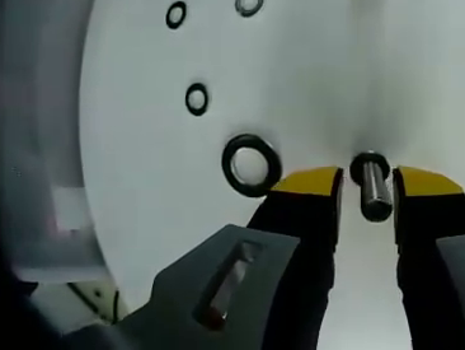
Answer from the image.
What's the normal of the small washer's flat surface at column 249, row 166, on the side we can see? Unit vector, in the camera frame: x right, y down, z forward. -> (-0.46, 0.22, -0.86)
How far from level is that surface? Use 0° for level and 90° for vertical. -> 0°
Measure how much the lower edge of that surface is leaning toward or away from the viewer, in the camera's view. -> away by 12°
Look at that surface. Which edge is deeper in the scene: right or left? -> left
